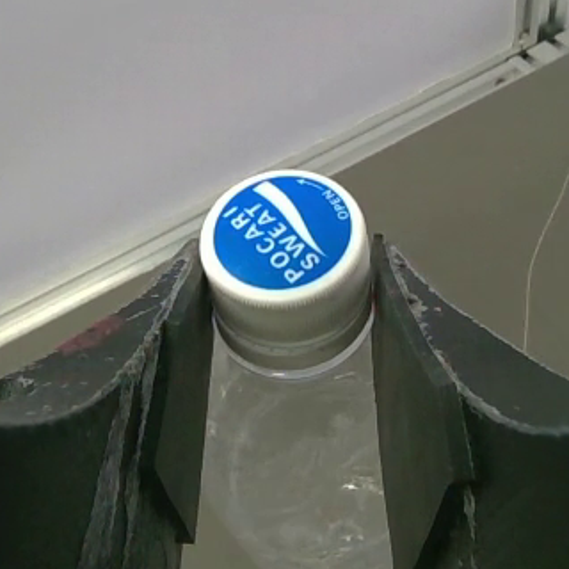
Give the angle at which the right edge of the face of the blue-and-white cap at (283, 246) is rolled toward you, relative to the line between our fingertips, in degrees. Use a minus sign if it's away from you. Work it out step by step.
Normal (right, down, forward): x=-0.08, y=-0.50, z=-0.86
Line between the fingertips: x=1.00, y=0.01, z=-0.03
Result: 4
